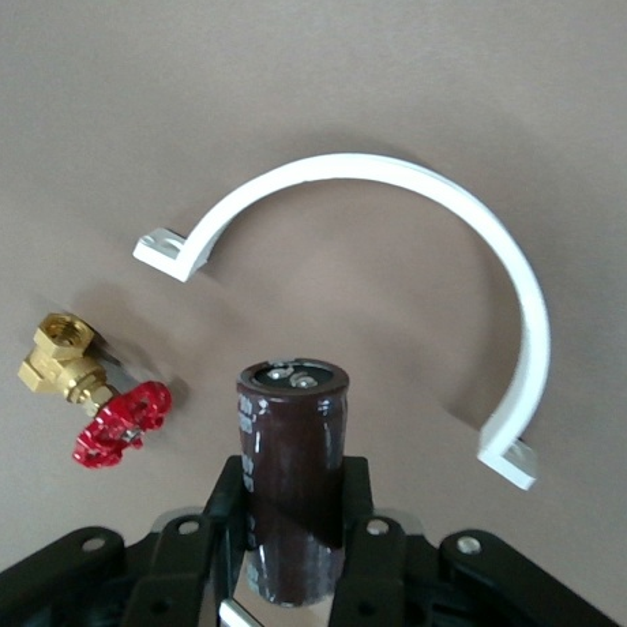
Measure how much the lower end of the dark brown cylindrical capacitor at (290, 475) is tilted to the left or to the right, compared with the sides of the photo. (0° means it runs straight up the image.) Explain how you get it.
Ends: lower (297, 606); upper (285, 360)
Result: 3° right.

